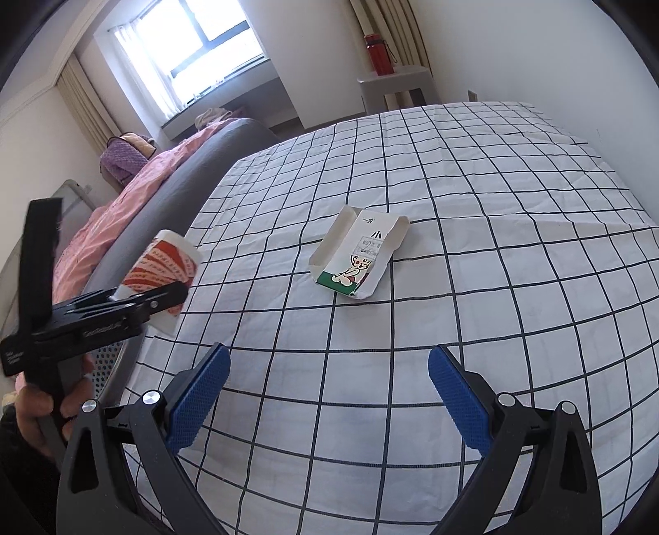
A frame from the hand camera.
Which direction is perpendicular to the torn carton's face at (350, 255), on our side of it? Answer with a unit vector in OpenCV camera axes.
[-0.41, -0.56, -0.72]

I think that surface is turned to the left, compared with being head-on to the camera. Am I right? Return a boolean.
true

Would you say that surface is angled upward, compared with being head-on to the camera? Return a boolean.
true

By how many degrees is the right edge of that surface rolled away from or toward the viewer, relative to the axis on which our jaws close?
24° toward the viewer

